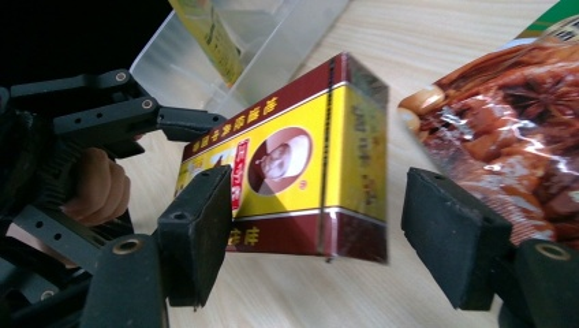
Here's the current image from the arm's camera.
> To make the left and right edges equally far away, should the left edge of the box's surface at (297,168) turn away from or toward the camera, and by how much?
Turn it toward the camera by 47°
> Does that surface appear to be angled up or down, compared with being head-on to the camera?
Up
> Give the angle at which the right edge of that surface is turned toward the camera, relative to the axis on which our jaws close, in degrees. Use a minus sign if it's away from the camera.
46
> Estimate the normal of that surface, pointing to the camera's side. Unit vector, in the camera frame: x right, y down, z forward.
[-0.72, -0.28, -0.64]
